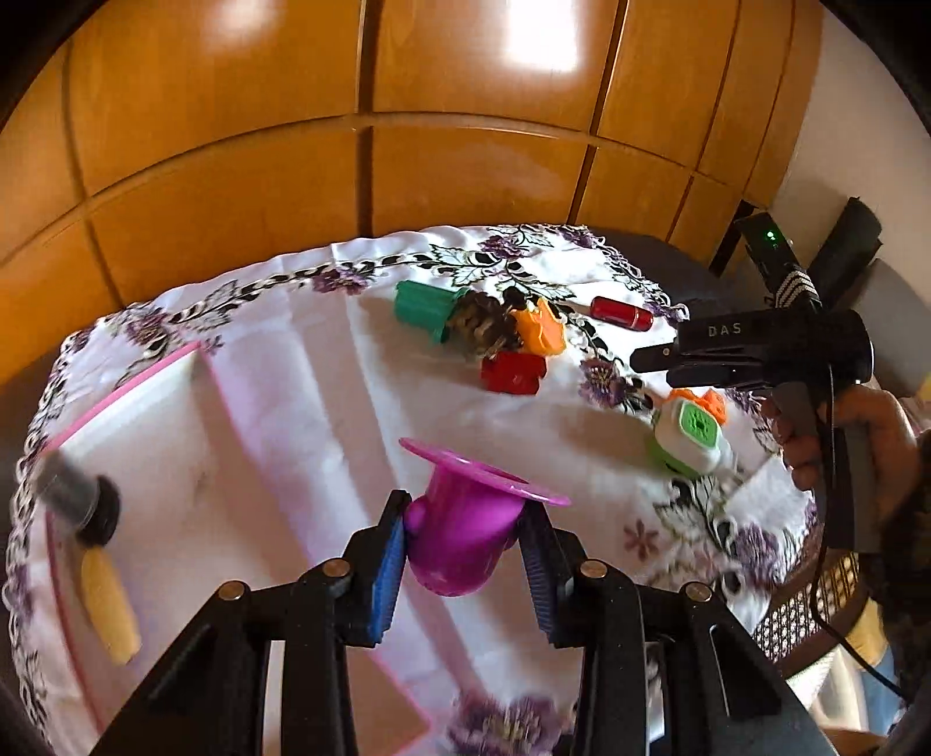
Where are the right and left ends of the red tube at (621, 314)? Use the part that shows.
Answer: (652, 324) and (590, 305)
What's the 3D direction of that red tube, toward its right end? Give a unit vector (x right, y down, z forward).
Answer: (0.96, 0.23, -0.13)
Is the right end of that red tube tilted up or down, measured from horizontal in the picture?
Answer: Down
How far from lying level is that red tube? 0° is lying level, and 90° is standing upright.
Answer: 3°
